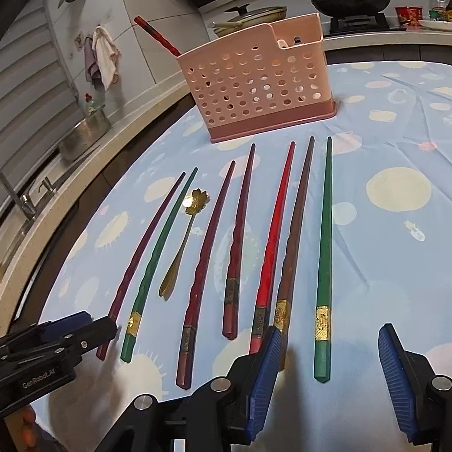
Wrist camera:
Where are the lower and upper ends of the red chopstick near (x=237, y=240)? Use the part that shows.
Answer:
(x=229, y=339) and (x=254, y=143)
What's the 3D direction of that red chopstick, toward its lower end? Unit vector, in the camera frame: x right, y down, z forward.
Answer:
(-0.12, 0.67, -0.73)
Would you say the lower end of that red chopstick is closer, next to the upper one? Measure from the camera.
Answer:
yes
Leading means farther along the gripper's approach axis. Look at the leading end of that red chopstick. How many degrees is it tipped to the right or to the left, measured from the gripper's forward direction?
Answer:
left by 10 deg
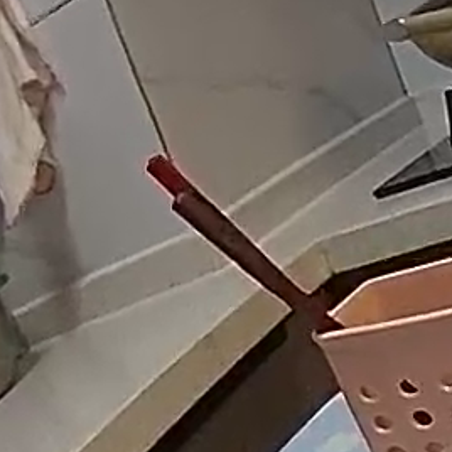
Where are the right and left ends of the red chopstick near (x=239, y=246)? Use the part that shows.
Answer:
(x=332, y=330) and (x=147, y=162)
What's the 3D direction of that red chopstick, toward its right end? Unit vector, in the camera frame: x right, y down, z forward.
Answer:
(0.74, 0.66, 0.11)
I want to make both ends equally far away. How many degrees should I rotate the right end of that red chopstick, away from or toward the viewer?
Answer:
turn it toward the viewer by 8 deg
